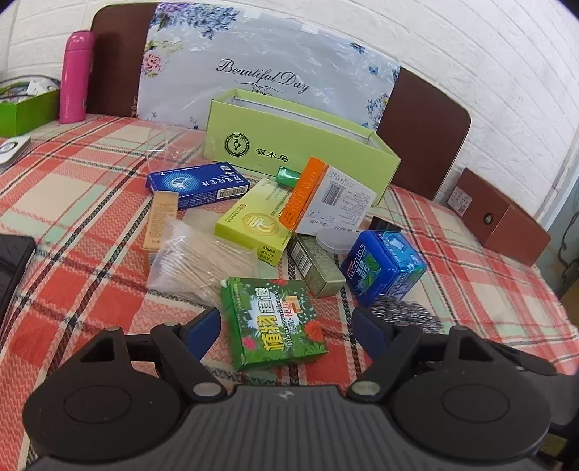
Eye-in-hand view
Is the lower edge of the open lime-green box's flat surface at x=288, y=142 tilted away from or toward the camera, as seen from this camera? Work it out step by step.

Normal (right, down, forward): [-0.02, 0.62, -0.79]
Result: away

